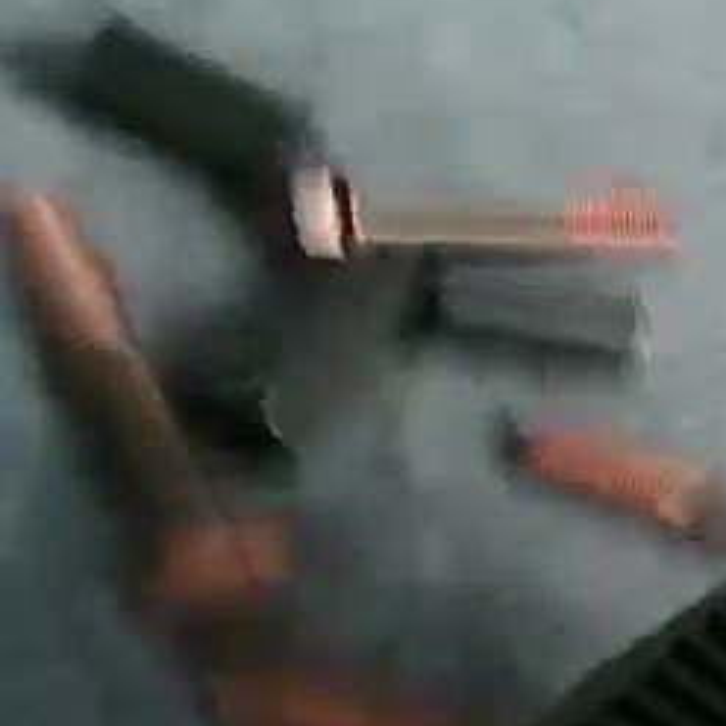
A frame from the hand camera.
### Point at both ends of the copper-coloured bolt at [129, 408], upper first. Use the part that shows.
[14, 193] and [238, 610]

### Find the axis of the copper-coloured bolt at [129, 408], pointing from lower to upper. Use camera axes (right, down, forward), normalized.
[-0.44, -0.80, 0.41]

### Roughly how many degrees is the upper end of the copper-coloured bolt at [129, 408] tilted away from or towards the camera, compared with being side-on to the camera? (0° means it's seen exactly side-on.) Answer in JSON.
{"direction": "away", "degrees": 27}

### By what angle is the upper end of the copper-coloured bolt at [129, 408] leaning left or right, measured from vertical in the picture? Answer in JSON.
{"direction": "left", "degrees": 28}

